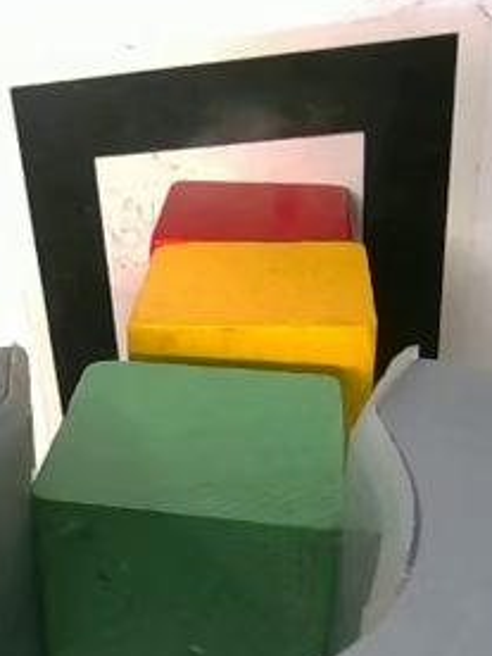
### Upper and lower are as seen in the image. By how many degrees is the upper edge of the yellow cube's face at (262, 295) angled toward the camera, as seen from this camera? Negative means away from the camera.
-65

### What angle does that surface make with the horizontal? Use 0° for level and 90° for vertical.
88 deg.

